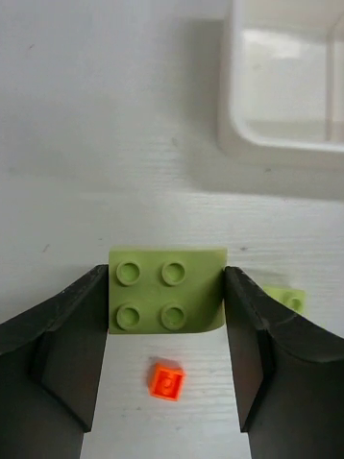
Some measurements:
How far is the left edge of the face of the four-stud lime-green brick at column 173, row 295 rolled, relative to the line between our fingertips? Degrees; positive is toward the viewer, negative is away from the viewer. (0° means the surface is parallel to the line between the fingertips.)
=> 10
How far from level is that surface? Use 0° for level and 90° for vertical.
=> 2 degrees
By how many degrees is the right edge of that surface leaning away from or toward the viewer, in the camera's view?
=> 7 degrees away from the viewer
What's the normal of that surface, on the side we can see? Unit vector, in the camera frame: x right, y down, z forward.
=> (0.12, -0.05, -0.99)
